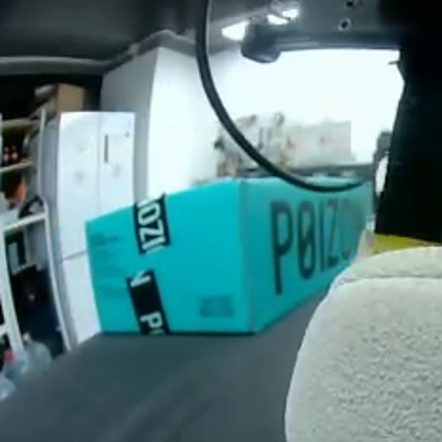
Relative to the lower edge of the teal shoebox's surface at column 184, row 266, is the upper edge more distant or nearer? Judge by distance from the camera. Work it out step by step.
Normal (right, down, forward): x=-0.59, y=0.11, z=-0.80
Result: nearer
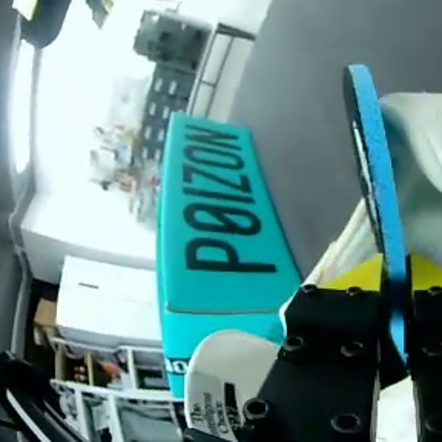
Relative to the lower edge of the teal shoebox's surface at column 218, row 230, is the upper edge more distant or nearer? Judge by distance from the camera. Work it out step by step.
Normal (right, down, forward): x=0.19, y=-0.72, z=-0.67
Result: more distant
